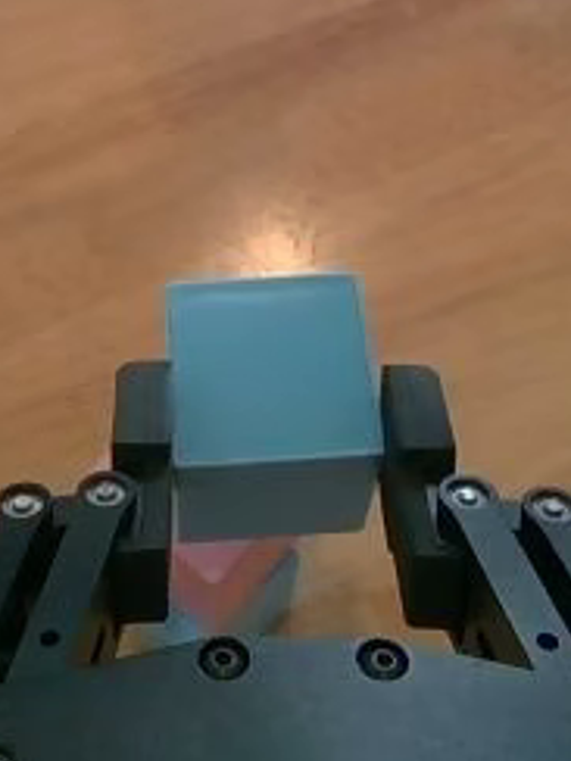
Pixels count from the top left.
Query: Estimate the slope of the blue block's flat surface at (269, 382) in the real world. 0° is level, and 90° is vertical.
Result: 4 deg
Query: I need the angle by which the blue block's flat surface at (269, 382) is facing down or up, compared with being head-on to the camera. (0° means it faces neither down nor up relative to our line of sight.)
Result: up by 31 deg
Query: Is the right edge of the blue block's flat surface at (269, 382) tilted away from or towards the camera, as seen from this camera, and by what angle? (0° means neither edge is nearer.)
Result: 0 deg
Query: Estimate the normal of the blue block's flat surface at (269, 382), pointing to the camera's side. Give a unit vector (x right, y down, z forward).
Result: (0.02, -0.52, -0.86)
